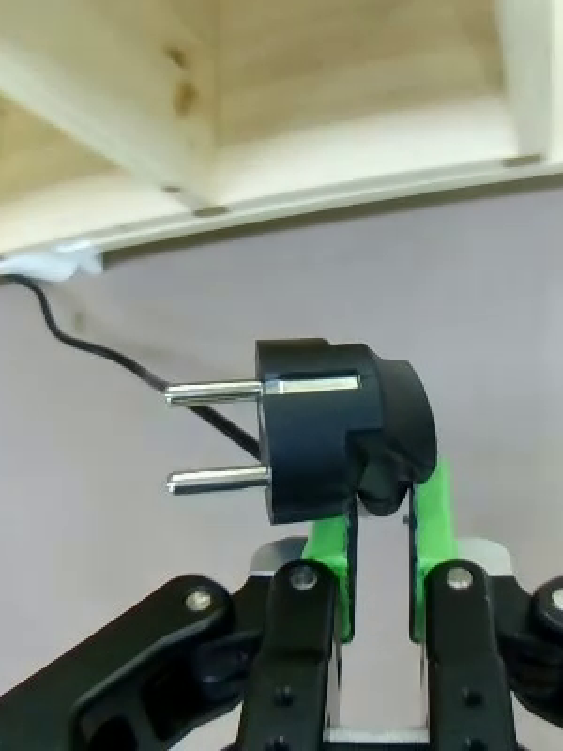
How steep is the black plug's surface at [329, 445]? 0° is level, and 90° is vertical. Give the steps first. Normal (right, down, forward): [-0.02, 0.17, -0.98]
Up: [-0.36, -0.07, -0.93]
Result: 24°
